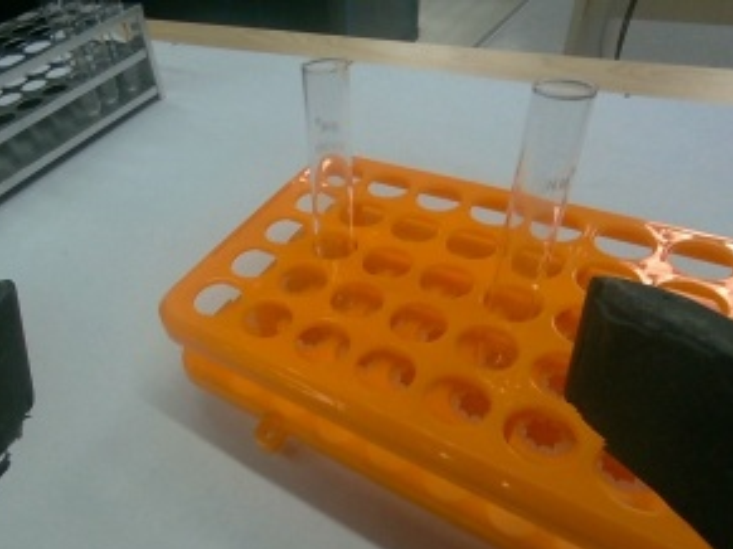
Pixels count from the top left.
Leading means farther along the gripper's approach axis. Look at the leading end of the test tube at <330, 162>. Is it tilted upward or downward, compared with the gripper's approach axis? Downward.
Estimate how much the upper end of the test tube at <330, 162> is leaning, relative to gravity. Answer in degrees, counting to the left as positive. 0
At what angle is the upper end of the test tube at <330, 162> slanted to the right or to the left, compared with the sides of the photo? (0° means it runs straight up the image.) To the left by 4 degrees.
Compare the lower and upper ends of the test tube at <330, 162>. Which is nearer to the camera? The upper end.
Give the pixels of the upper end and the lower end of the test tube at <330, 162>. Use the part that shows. <323, 58> and <336, 258>
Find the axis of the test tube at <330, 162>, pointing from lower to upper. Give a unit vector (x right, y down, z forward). (-0.01, -0.75, -0.66)
